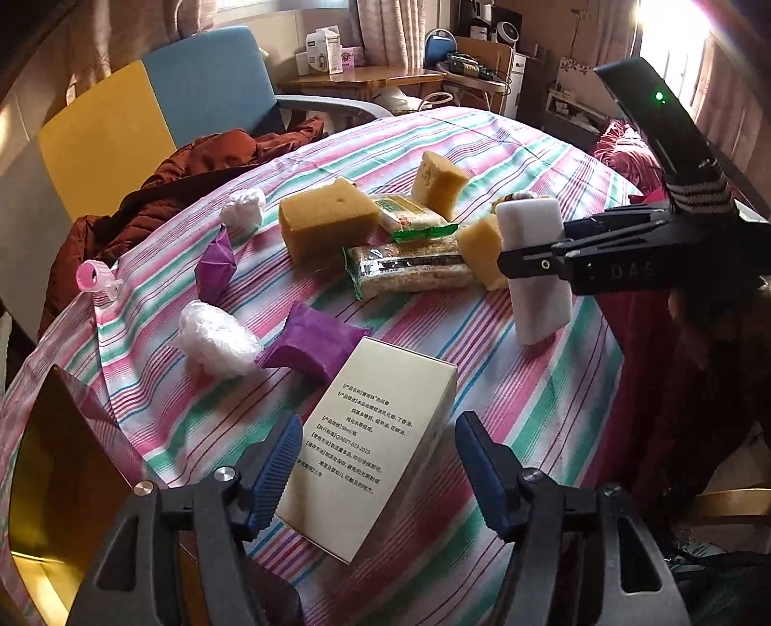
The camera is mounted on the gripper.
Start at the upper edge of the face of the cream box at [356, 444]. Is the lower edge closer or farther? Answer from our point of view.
Closer
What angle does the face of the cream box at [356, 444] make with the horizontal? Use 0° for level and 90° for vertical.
8 degrees
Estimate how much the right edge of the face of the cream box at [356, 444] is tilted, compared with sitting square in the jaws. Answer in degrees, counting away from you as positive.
-9
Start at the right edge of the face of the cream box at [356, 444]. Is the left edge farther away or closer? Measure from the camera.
Farther away
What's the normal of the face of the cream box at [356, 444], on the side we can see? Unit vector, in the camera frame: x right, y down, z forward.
[-0.13, -0.60, -0.79]
